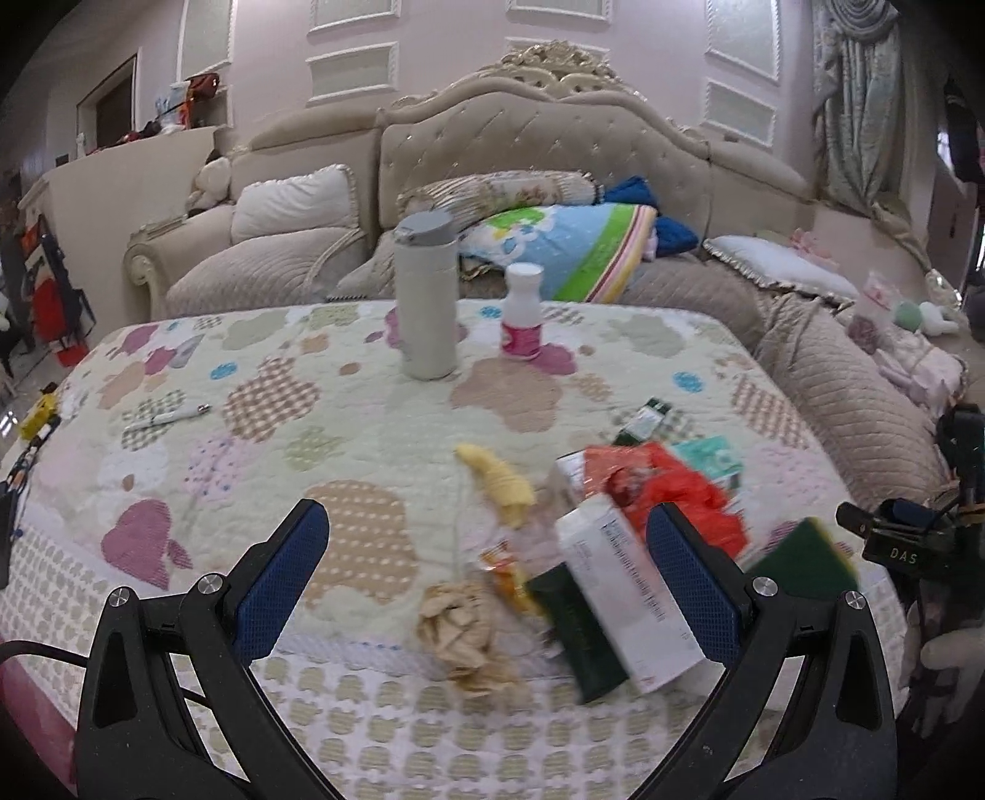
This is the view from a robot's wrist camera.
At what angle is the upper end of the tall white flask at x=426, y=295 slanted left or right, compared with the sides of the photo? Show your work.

Ends: upper x=422, y=210; lower x=432, y=380
Result: 3° left

